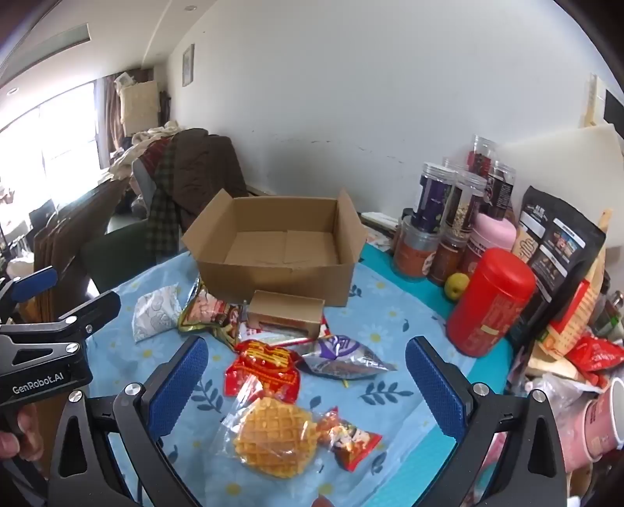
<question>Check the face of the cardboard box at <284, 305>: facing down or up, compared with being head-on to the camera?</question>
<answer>Up</answer>
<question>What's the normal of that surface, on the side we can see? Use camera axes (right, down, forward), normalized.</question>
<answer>(0.04, -0.81, -0.58)</answer>
